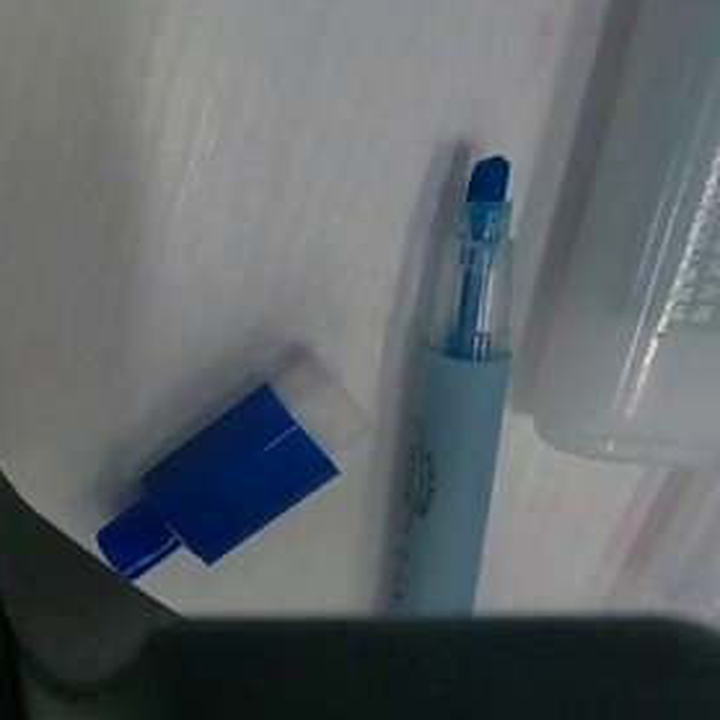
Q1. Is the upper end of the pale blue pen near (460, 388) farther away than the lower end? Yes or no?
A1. no

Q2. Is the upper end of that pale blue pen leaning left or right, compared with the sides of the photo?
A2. right

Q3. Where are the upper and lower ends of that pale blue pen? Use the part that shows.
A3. (492, 156) and (427, 618)

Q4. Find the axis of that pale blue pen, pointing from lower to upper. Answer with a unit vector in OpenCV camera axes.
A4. [0.11, -0.96, -0.25]

